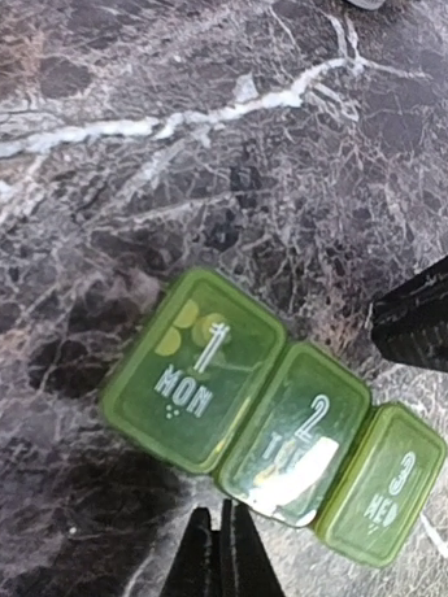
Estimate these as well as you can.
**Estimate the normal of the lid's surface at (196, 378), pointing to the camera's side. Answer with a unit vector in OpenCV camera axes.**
(0.34, -0.17, -0.93)

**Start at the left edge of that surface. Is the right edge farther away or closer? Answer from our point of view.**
Farther away

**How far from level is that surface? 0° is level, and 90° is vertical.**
1 degree

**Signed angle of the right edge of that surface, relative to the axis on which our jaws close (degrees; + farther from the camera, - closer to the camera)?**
19

